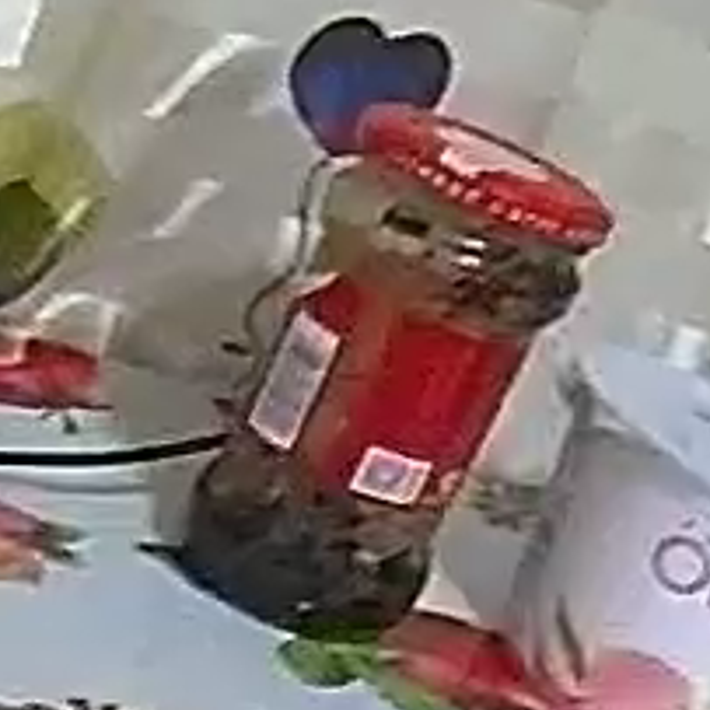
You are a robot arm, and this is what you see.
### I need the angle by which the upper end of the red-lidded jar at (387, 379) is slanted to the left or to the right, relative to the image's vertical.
to the right by 26°

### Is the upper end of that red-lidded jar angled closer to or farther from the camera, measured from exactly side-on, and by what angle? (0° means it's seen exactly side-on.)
closer to the camera by 16°

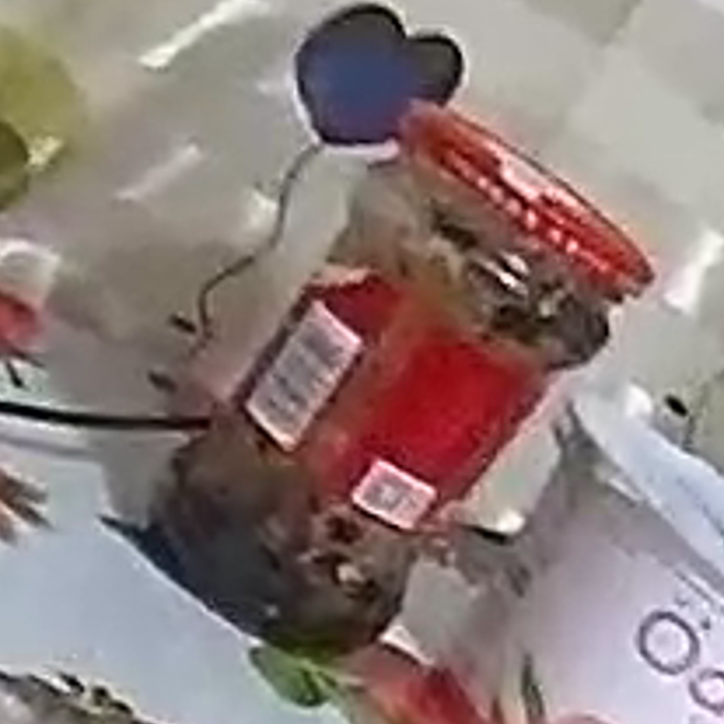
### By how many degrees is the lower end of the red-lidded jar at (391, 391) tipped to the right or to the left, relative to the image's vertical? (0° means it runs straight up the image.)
to the left by 35°

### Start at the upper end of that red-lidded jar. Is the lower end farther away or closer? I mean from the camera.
farther away

